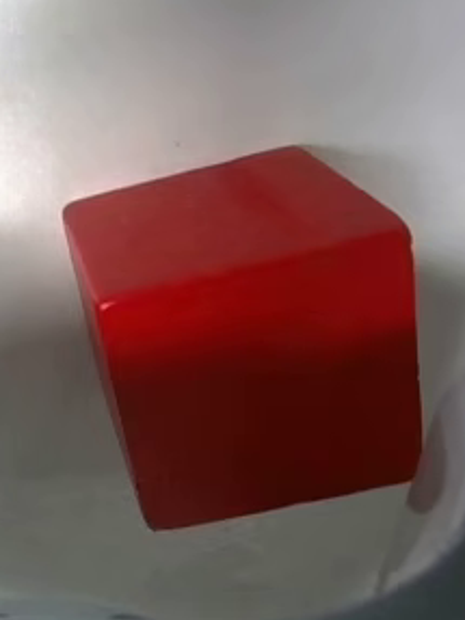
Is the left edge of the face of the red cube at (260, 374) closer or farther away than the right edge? Closer
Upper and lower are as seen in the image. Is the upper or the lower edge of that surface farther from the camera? Lower
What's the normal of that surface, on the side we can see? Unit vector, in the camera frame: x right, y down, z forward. (0.28, 0.39, -0.88)
